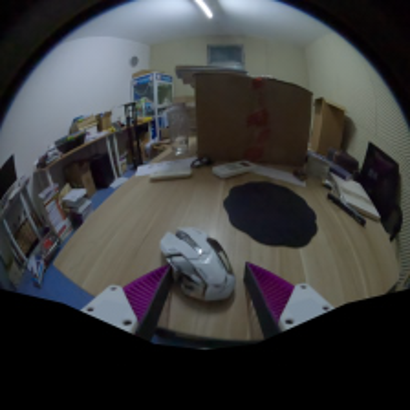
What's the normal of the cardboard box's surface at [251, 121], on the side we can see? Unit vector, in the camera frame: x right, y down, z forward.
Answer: (-0.05, 0.59, -0.80)
